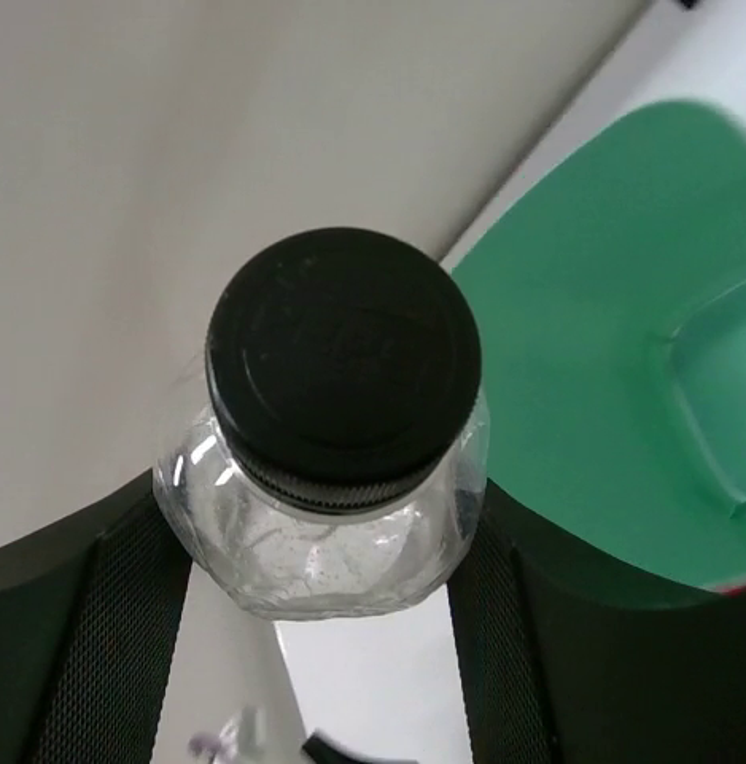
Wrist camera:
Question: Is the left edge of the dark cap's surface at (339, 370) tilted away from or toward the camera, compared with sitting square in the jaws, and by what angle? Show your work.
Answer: Normal (right, down, forward): x=0.08, y=-0.32, z=-0.94
Line between the fingertips: x=1.00, y=0.01, z=0.04
Result: toward by 2°

